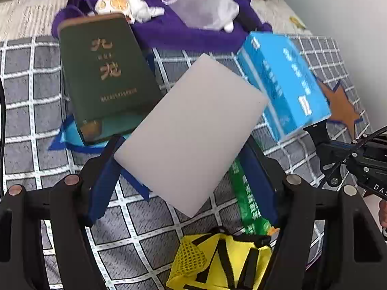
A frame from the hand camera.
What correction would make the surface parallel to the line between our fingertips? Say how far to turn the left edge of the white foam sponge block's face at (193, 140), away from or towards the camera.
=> Turn it 4 degrees away from the camera.
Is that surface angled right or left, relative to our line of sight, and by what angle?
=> 8 degrees right.
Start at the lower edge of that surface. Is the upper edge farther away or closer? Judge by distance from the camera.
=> Farther away.
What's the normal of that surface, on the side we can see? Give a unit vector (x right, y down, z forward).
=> x=0.13, y=-0.17, z=-0.98
